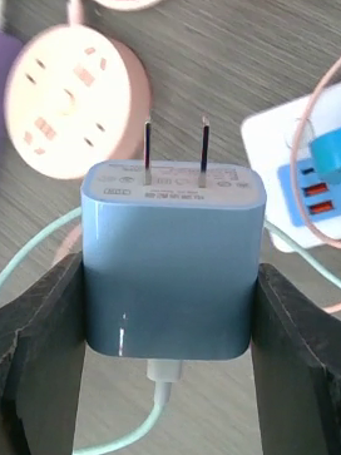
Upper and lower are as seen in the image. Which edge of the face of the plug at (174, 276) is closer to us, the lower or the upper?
Upper.

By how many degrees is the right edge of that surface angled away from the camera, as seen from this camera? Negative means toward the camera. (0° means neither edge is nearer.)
-1

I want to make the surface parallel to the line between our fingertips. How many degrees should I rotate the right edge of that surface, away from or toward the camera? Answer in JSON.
{"turn": "none", "degrees": 0}

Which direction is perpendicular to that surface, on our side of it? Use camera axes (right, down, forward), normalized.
x=-0.03, y=0.41, z=-0.91

